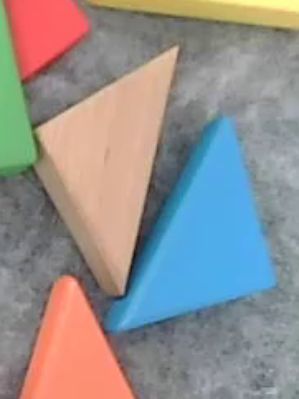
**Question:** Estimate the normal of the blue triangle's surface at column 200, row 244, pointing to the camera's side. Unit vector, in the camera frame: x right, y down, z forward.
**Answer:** [0.48, -0.17, -0.86]

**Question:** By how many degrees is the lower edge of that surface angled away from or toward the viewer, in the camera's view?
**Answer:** 8 degrees toward the viewer

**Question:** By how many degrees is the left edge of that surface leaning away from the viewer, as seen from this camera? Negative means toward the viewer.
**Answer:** -33

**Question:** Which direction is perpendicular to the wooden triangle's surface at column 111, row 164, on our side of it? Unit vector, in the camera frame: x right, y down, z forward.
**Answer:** [0.50, -0.15, -0.85]

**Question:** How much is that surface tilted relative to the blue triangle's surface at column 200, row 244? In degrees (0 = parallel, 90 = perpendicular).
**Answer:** 1 degree

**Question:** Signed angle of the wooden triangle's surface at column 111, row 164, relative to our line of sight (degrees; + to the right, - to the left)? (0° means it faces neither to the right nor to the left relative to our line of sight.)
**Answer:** 28

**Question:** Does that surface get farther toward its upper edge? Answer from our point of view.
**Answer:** Yes

